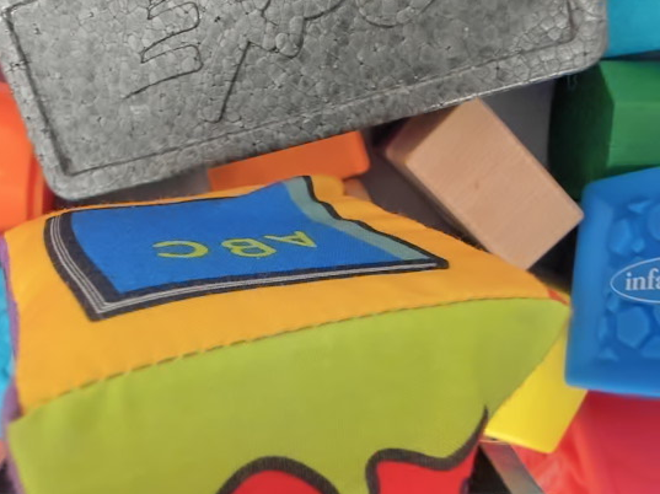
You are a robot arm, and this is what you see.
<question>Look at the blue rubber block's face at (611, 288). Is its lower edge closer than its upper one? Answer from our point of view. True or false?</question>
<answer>True.</answer>
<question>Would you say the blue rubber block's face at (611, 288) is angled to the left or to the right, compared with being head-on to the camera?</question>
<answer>Left.</answer>
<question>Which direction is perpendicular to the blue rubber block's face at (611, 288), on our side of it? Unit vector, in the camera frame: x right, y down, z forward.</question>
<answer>x=-0.84, y=-0.18, z=-0.51</answer>
